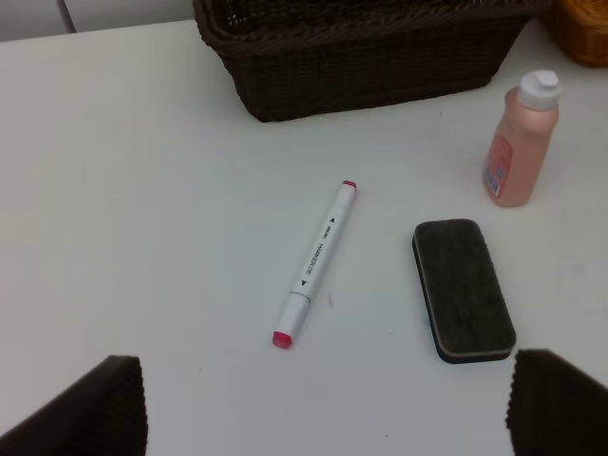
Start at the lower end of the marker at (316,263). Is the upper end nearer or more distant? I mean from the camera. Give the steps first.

Ends: upper (353,182); lower (278,346)
Axis, lower to upper (right, down, forward): [0.37, -0.75, 0.55]
Result: More distant.

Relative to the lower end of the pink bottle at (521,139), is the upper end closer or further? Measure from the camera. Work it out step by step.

Ends: upper (540,69); lower (503,205)
Axis, lower to upper (right, down, forward): [-0.08, -0.64, -0.76]
Result: Closer.

